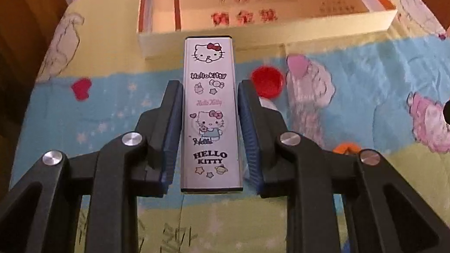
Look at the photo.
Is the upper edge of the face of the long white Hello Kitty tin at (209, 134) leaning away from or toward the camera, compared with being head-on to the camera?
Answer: away
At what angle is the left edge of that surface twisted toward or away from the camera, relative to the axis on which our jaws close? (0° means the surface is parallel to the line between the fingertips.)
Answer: away by 3 degrees
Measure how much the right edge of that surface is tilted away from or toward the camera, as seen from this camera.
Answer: toward by 3 degrees
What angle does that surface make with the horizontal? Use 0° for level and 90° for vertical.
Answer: 10 degrees
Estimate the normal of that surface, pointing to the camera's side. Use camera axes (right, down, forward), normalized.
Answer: [0.00, -0.27, -0.96]
